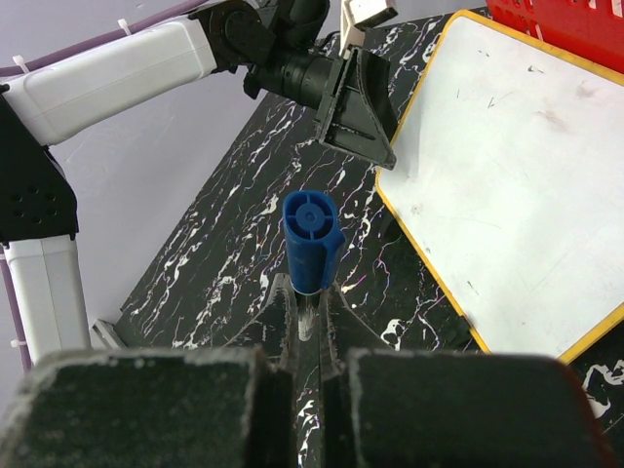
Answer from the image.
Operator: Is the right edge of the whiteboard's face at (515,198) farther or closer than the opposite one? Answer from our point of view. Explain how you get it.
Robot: Normal (right, down, forward): [-0.92, -0.07, -0.40]
Result: Closer
